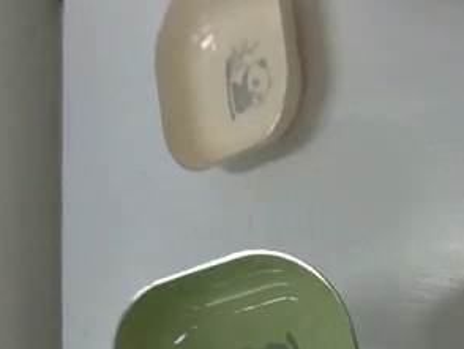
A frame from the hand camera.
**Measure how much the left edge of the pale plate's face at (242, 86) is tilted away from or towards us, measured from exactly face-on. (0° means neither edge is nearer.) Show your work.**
Normal (right, down, forward): [-0.73, -0.12, -0.67]
Result: 47 degrees away

